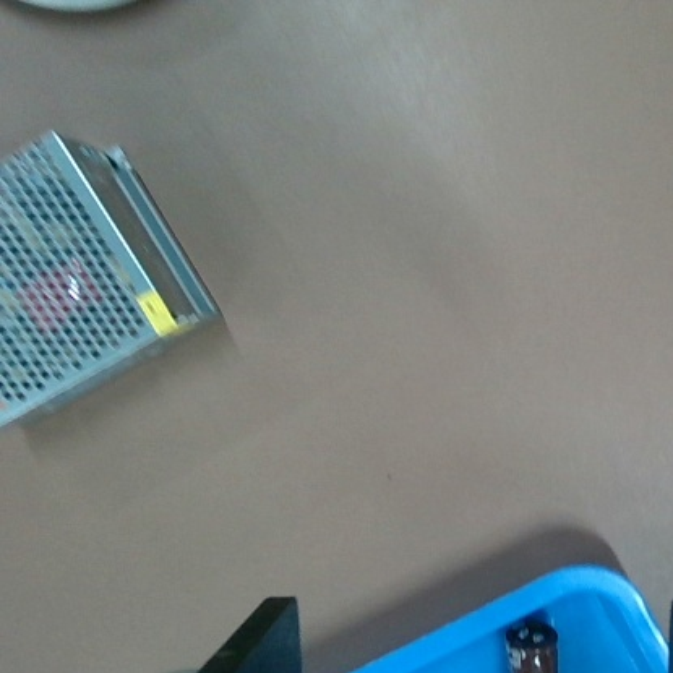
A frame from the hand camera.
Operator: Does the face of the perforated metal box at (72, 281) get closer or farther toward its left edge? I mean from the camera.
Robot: farther
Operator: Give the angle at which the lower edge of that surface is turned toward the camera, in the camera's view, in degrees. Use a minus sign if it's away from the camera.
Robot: 0
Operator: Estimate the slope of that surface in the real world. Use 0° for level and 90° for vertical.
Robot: 4 deg
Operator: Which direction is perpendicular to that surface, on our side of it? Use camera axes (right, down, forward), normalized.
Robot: (-0.33, 0.06, -0.94)
